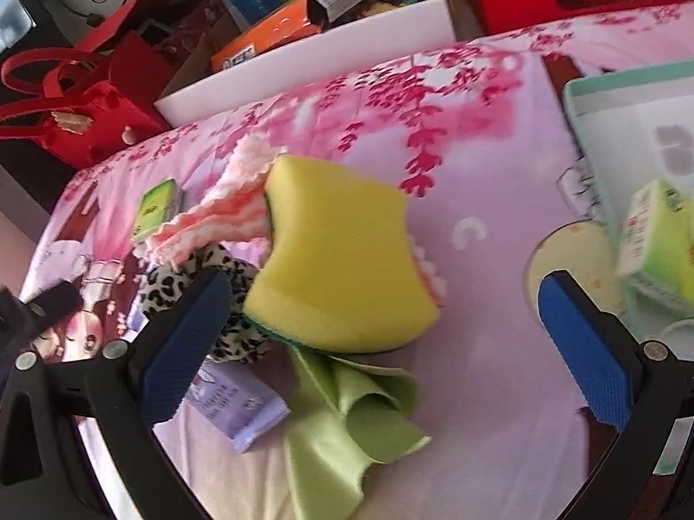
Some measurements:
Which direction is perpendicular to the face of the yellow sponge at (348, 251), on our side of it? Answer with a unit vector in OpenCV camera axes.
(0.40, -0.59, -0.70)
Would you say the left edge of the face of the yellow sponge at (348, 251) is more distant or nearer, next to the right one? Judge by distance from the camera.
Nearer
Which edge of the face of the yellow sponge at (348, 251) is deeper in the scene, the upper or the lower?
Upper
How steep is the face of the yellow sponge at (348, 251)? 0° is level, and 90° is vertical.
48 degrees
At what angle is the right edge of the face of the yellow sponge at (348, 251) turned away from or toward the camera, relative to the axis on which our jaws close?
27 degrees away
